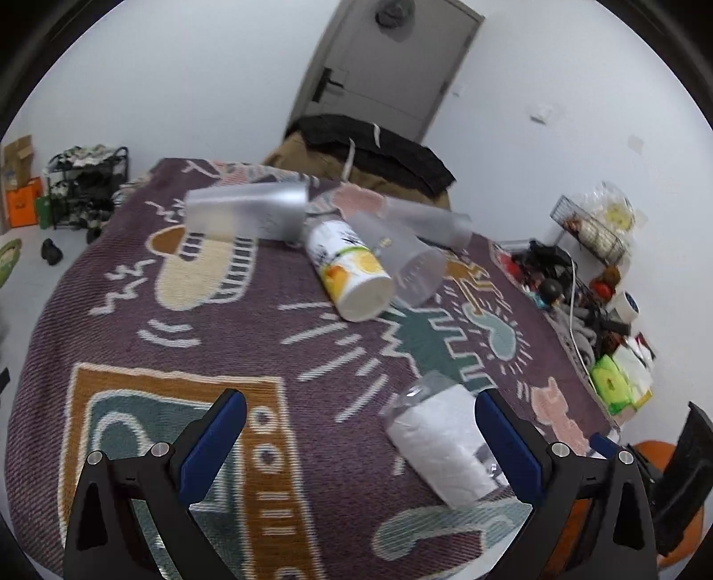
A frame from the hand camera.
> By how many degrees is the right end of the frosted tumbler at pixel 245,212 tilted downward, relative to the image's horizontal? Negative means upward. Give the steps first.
Ends: right 307,213; left 184,214
Result: -1
